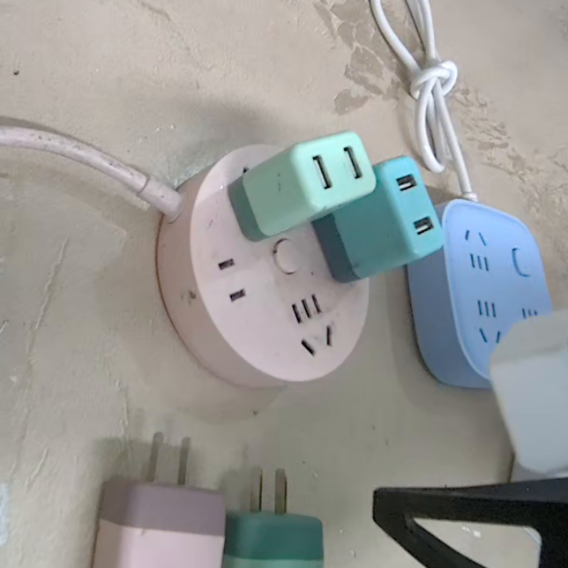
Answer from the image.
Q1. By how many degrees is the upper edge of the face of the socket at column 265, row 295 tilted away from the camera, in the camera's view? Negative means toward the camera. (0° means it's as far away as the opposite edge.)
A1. 14

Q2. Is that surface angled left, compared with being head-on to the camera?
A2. No.

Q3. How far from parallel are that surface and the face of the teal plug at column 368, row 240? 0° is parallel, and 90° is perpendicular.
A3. 87 deg.

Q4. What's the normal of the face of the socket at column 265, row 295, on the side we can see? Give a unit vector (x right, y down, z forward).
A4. [0.63, -0.20, -0.75]

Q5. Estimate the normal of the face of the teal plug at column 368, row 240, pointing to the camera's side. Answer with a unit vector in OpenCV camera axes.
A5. [-0.64, 0.34, -0.69]

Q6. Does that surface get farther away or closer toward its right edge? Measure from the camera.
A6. Closer.

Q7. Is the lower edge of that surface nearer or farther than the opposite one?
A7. Farther.

